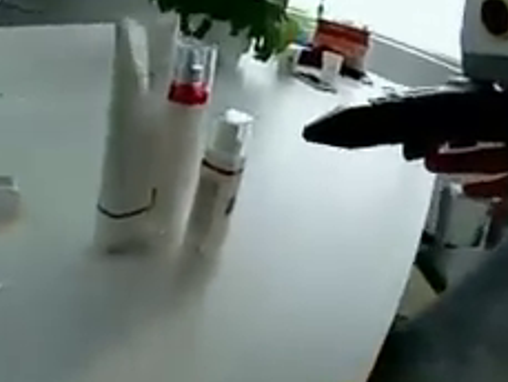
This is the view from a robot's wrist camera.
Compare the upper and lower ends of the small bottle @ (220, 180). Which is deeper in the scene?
the lower end
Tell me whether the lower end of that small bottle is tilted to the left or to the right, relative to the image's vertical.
to the left
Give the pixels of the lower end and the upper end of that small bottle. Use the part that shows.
(200, 250) and (237, 109)
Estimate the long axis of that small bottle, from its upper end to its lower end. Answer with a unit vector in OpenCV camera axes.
[-0.28, 0.90, 0.34]
